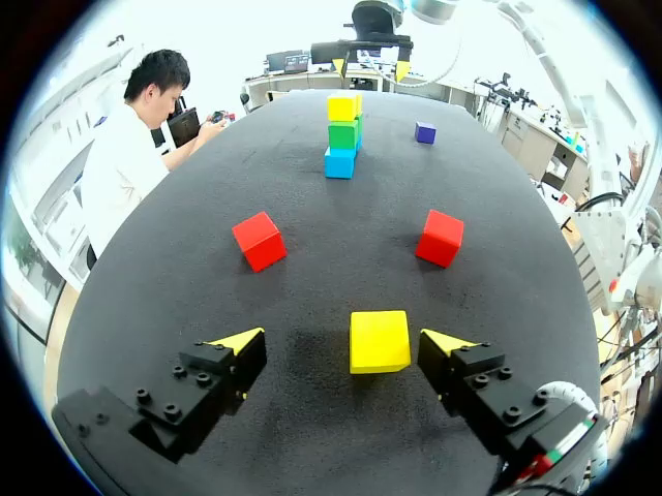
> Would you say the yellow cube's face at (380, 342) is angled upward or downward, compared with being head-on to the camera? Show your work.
Normal (right, down, forward): x=-0.06, y=-0.67, z=-0.74
Result: Up
